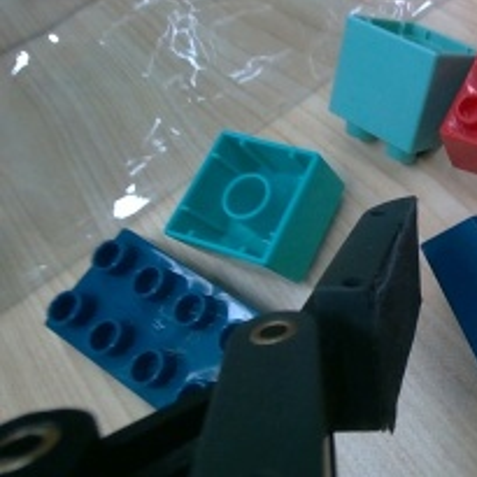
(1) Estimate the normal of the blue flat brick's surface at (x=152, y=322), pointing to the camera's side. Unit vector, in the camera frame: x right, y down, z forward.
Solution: (-0.53, -0.31, -0.79)
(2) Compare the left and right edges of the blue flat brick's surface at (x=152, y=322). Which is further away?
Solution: left
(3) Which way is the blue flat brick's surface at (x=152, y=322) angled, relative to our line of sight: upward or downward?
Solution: up
